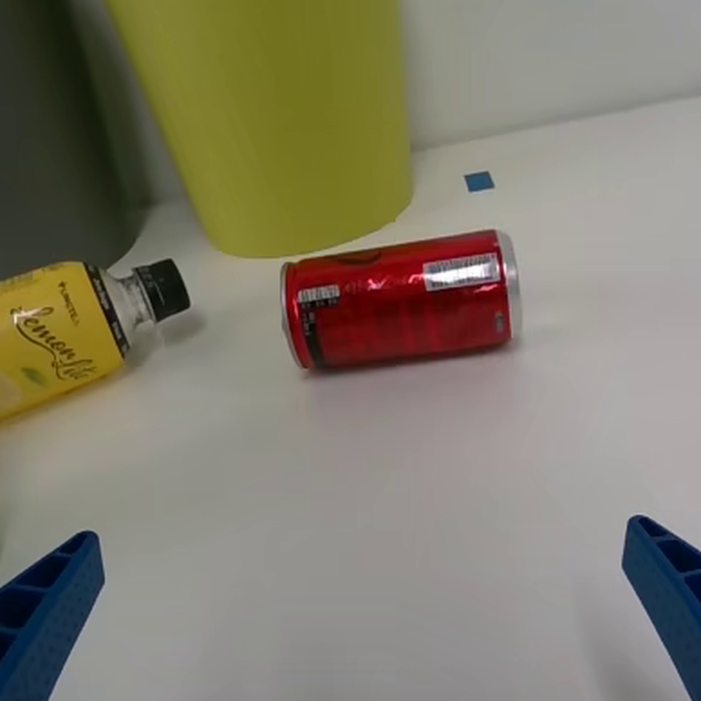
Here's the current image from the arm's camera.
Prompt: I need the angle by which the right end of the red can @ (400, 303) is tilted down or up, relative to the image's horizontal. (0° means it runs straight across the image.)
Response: 10 degrees up

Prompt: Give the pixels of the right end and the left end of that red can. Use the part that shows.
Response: (519, 282) and (283, 324)

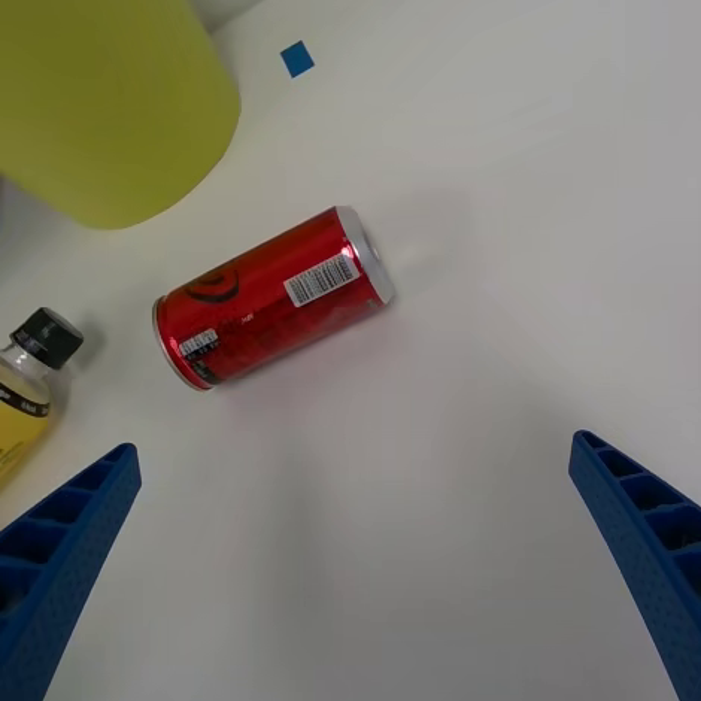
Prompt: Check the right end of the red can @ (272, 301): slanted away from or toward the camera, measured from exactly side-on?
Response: toward the camera

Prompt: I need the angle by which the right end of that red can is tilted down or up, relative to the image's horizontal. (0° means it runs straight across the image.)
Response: 29 degrees up

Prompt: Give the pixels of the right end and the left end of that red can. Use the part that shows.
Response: (373, 246) and (167, 358)

